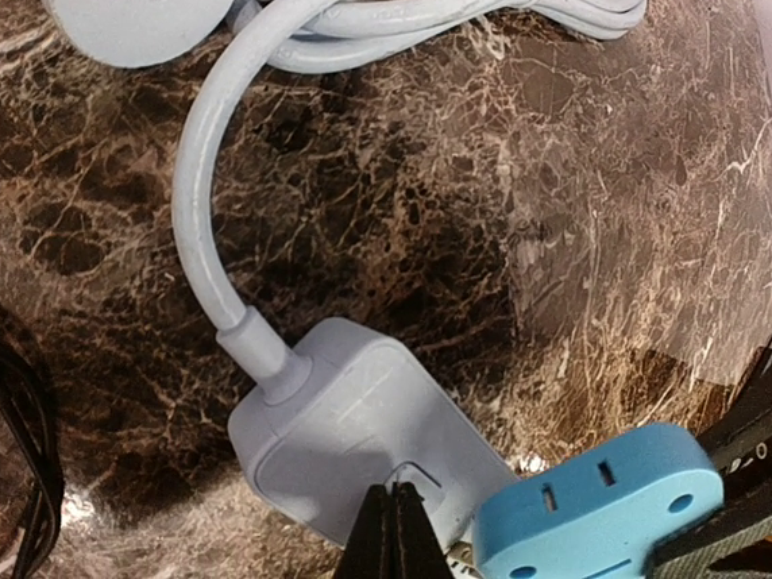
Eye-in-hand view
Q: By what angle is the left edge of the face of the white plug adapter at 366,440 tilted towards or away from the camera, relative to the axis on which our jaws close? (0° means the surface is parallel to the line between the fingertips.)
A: 31° towards
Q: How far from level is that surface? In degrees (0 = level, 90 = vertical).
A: 1°
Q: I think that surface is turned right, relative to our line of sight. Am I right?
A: yes
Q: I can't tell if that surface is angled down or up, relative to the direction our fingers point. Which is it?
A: up
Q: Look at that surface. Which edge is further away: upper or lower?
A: lower
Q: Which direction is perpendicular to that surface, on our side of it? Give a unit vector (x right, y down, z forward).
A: (0.51, 0.15, -0.84)
